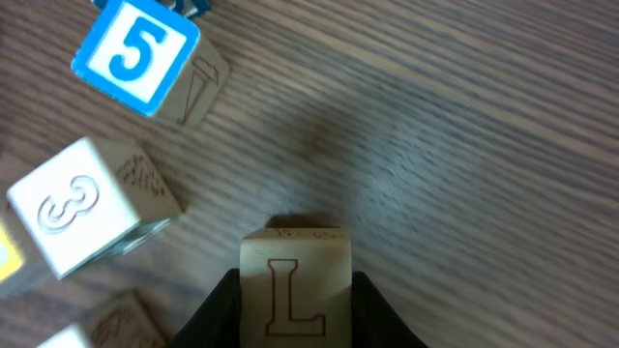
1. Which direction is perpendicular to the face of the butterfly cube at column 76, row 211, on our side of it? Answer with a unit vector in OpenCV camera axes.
x=-0.05, y=-0.03, z=-1.00
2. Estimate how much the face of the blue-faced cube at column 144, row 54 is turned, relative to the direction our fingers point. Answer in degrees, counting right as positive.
-3
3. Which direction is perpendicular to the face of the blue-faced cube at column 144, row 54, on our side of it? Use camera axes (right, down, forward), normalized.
x=-0.04, y=-0.02, z=-1.00
